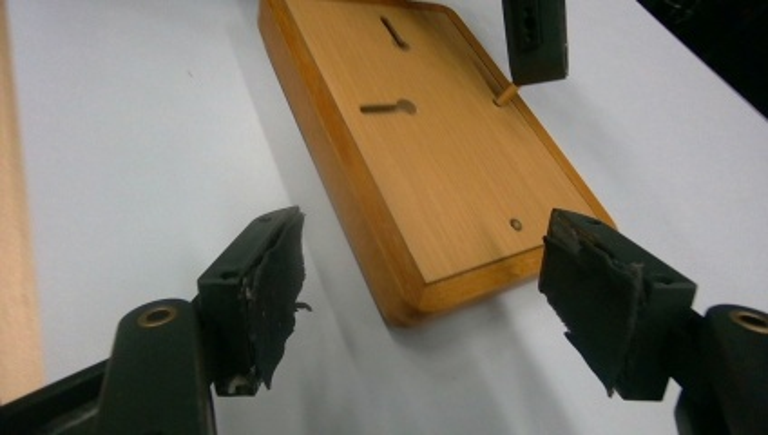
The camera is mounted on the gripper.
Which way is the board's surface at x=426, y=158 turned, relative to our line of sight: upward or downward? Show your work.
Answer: Normal (right, down, forward): [0.30, -0.50, -0.81]
Result: Up
